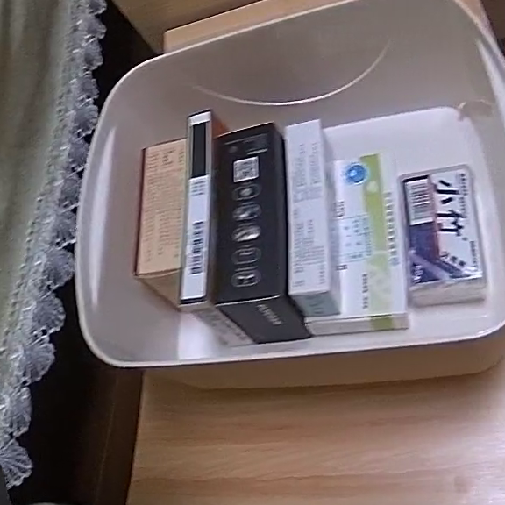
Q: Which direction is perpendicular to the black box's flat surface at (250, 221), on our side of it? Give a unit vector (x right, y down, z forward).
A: x=-0.24, y=-0.41, z=-0.88
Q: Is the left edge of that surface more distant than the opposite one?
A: yes
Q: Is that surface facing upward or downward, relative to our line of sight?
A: up
